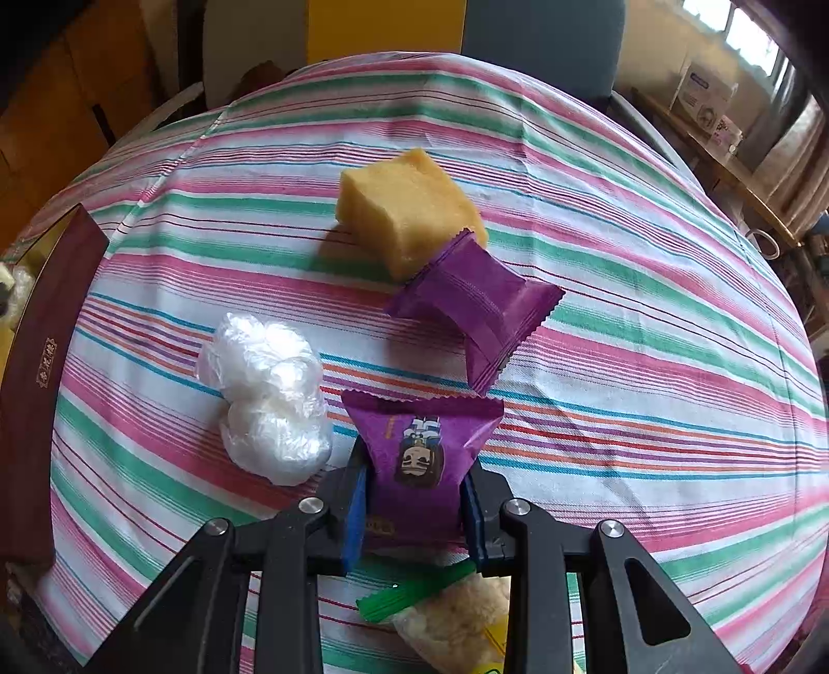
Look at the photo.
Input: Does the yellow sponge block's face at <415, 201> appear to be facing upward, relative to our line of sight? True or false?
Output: true
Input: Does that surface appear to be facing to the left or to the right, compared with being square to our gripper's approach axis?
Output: right
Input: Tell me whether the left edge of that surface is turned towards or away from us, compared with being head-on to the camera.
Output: towards
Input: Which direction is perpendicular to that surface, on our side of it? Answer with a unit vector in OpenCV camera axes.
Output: x=0.20, y=-0.36, z=-0.91
